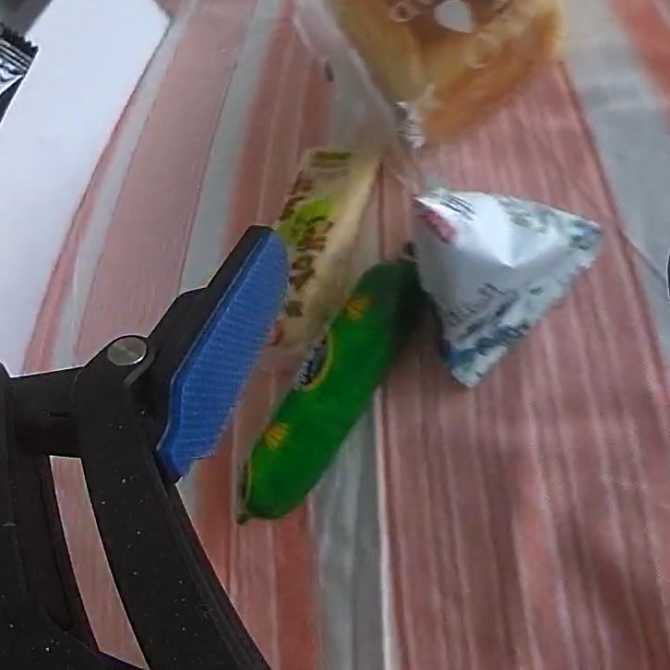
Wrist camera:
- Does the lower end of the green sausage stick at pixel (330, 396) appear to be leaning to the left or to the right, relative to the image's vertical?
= Left
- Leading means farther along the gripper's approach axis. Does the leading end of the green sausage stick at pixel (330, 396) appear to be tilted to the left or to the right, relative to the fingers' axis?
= Right
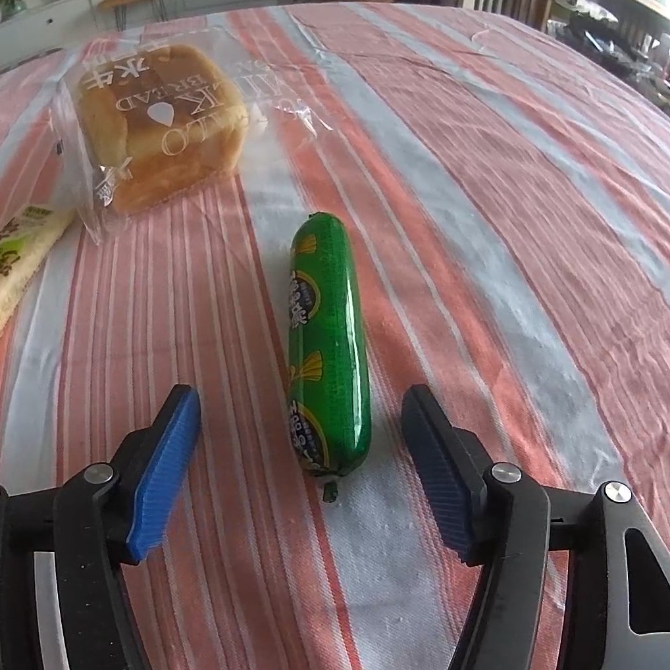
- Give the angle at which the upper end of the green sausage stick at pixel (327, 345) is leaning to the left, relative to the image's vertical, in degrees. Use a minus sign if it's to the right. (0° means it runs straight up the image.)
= 3
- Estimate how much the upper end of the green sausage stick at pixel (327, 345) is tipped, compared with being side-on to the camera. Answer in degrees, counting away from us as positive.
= 31
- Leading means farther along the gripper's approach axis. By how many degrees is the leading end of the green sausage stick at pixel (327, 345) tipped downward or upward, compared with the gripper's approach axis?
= Up by 39 degrees
